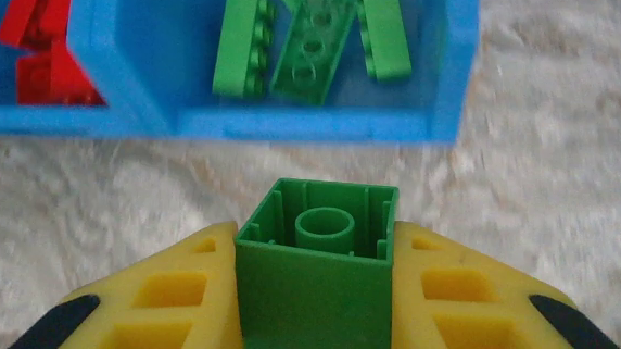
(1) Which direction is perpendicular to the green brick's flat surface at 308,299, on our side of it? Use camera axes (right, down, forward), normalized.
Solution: x=-0.23, y=0.38, z=-0.90
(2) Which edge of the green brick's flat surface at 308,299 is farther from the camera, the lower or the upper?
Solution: The lower edge.
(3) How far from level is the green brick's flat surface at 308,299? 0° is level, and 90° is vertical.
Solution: 19°.
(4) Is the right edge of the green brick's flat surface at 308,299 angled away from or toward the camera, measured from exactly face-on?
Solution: Toward the camera.
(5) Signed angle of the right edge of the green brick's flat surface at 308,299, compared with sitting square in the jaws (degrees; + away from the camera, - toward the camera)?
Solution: -14
